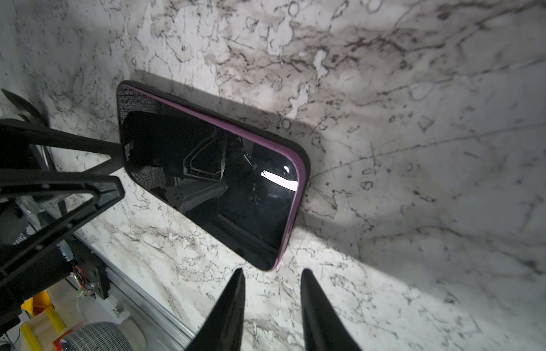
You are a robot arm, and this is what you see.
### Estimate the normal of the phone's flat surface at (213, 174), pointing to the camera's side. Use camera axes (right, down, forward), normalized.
x=-0.45, y=0.32, z=-0.83

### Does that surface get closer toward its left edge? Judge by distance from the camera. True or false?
false

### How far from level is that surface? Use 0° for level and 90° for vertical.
1 degree

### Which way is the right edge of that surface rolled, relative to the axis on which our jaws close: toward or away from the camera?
toward the camera

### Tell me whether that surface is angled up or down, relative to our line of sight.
down

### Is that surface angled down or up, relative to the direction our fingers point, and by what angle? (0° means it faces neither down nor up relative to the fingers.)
up by 8 degrees

